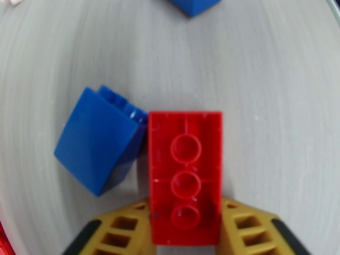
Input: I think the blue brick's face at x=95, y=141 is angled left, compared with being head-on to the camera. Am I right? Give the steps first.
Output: Normal (right, down, forward): (-0.11, -0.03, -0.99)
Result: yes
